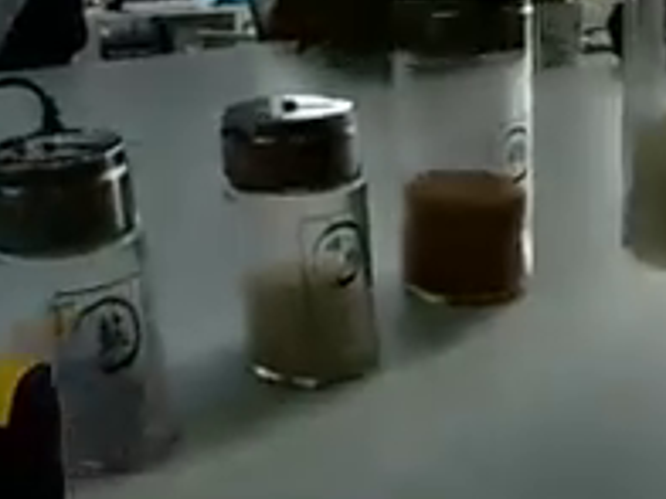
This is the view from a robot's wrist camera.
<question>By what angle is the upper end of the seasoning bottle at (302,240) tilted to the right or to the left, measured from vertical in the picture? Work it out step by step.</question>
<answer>Ends: upper (281,95); lower (328,384)
Result: to the left by 9 degrees</answer>
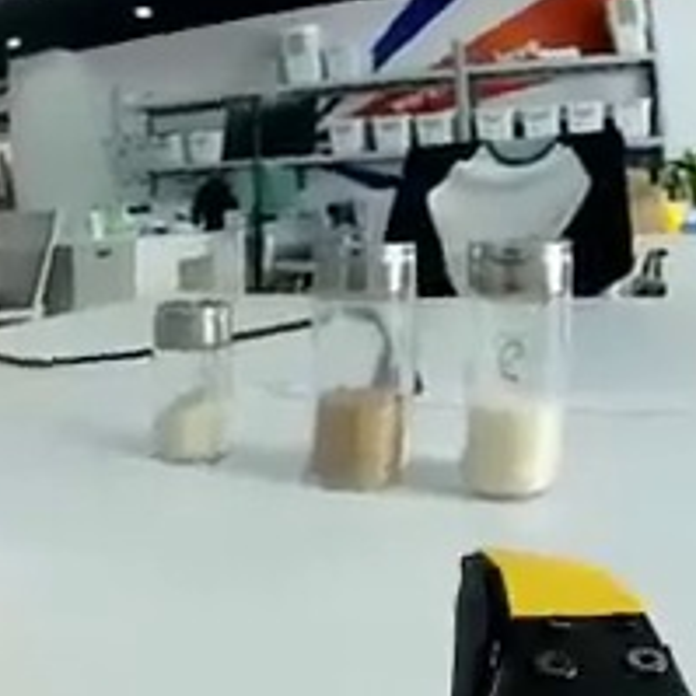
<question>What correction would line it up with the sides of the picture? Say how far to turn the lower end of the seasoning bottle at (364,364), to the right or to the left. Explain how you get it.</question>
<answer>Ends: lower (357,488); upper (364,239)
Result: turn it to the right by 2 degrees</answer>
